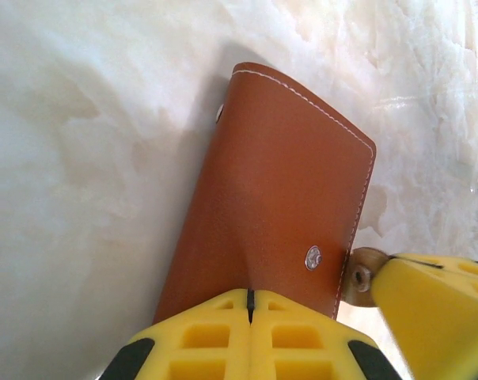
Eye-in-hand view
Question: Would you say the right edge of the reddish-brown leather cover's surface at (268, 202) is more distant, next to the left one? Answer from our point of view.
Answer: yep

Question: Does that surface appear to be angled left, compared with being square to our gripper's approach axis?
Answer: nope

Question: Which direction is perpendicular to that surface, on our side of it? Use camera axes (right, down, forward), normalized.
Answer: (0.54, 0.08, -0.84)

